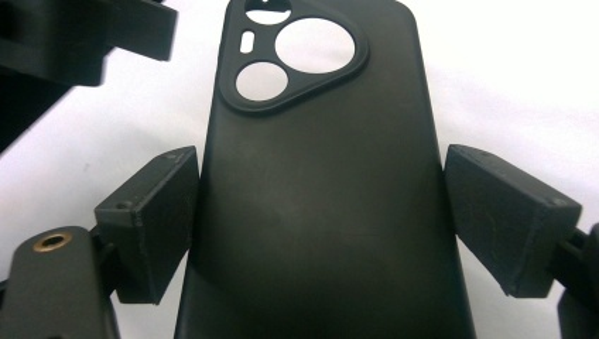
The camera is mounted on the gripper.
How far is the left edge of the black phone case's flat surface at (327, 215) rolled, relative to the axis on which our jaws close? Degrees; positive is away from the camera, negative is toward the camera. -2
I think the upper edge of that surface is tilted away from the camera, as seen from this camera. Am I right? Yep
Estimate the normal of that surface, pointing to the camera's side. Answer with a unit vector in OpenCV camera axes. x=0.04, y=-0.40, z=-0.92
